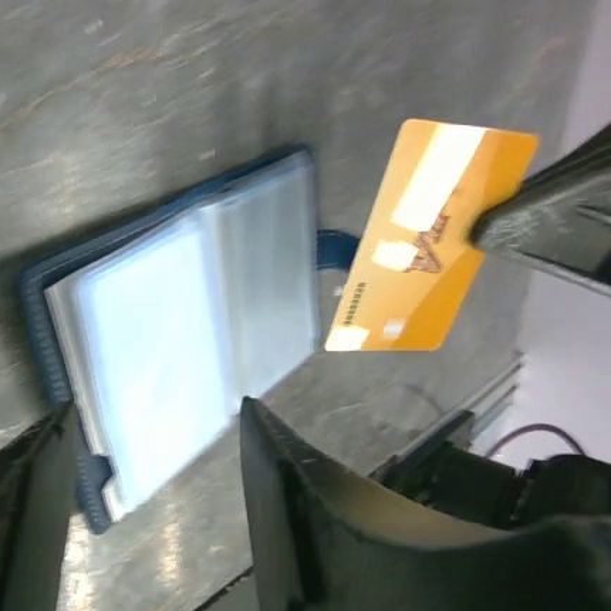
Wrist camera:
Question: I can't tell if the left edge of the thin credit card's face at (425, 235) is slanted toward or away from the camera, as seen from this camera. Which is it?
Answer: toward the camera

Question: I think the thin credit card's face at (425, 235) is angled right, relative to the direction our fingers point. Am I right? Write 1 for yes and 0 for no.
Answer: 1

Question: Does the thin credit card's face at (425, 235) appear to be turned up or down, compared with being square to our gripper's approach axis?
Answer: up

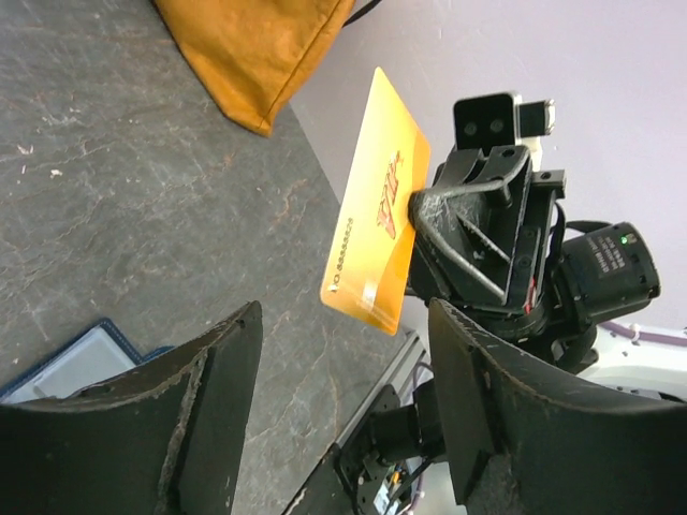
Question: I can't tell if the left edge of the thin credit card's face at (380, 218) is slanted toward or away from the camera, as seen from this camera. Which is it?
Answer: toward the camera

